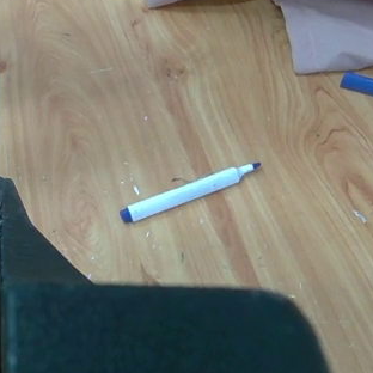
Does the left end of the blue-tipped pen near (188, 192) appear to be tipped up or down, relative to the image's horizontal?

Down.

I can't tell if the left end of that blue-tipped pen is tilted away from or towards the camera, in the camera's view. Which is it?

Towards the camera.

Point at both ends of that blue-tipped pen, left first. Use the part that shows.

(121, 218) and (260, 165)

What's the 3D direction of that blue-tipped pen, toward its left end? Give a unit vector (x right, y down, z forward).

(-0.91, 0.38, -0.18)

